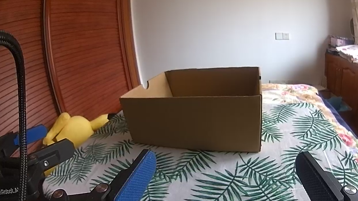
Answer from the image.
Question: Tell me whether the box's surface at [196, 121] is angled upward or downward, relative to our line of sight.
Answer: down

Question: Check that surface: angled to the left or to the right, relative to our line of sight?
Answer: left

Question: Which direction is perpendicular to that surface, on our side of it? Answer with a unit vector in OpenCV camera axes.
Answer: x=-0.37, y=0.43, z=-0.82

